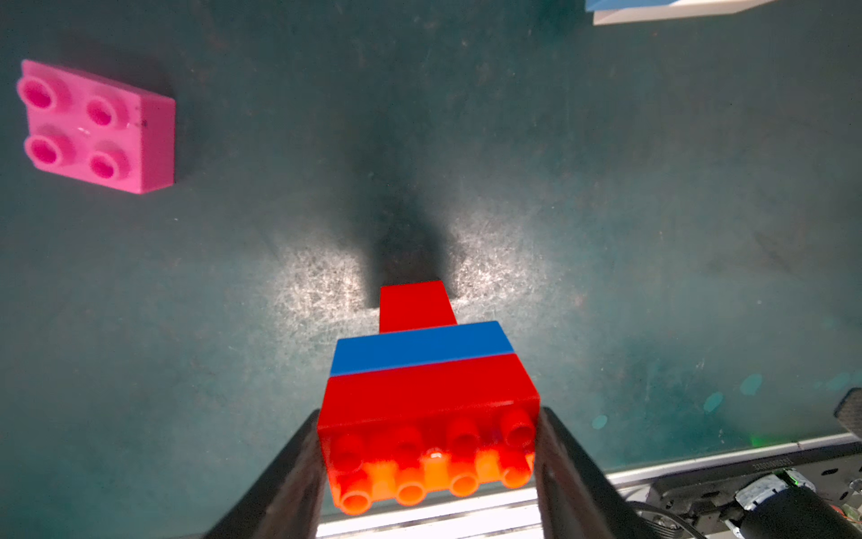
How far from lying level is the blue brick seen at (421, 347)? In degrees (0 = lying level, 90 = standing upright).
1°.

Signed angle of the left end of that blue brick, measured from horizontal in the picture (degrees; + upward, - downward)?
-8

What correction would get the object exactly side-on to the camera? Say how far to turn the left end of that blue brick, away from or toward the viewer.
Turn it away from the viewer by 3°.

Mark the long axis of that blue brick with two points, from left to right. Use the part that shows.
(329, 359) and (510, 334)

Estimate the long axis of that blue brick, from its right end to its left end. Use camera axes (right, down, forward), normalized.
(-0.99, 0.10, -0.11)

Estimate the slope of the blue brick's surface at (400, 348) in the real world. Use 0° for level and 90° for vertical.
83°.

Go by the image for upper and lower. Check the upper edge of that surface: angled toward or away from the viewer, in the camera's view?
Away from the viewer.

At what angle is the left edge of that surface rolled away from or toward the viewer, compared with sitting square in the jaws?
Away from the viewer by 2°.

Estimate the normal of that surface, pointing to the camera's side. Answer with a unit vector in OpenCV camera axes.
(-0.03, -0.87, -0.49)

